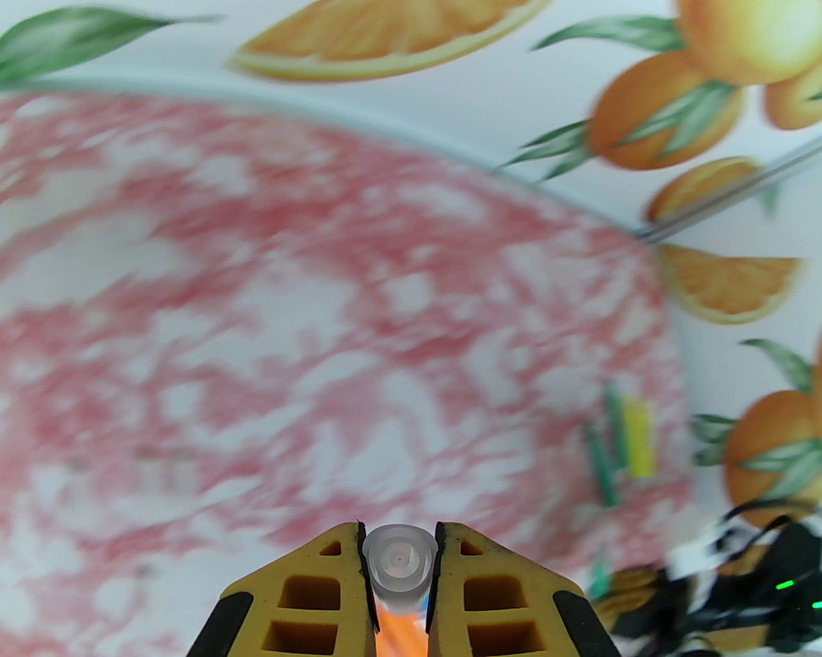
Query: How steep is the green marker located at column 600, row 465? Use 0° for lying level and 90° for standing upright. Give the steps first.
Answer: Ends: lower column 612, row 507; upper column 587, row 422
Axis, upper to lower (right, down, forward): x=0.35, y=0.92, z=-0.18
Up: x=0.55, y=-0.28, z=-0.79
Result: 4 deg
